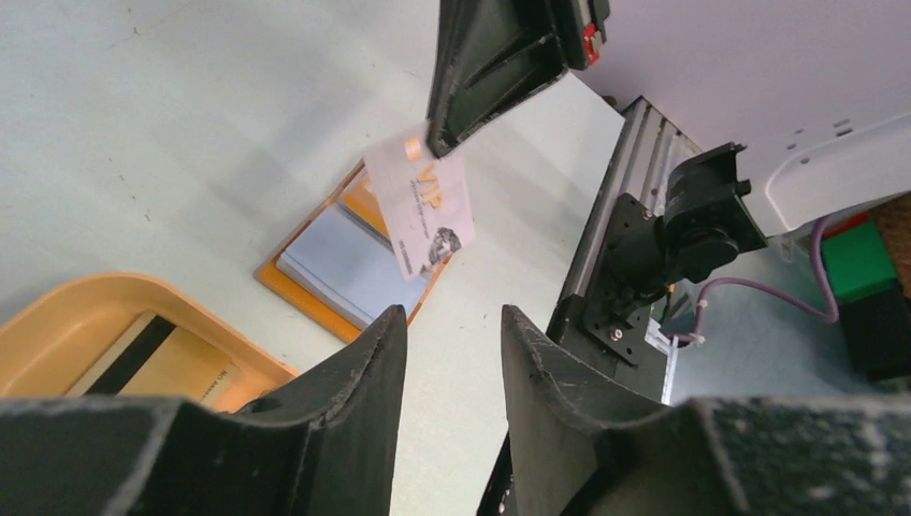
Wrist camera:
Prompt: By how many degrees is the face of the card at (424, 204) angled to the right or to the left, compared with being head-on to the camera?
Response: 34 degrees to the right

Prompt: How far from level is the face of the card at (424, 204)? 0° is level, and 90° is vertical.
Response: 48 degrees

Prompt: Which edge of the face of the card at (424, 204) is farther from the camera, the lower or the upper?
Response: The lower edge

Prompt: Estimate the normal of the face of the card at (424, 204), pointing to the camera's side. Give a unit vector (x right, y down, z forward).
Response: (0.59, 0.38, -0.71)

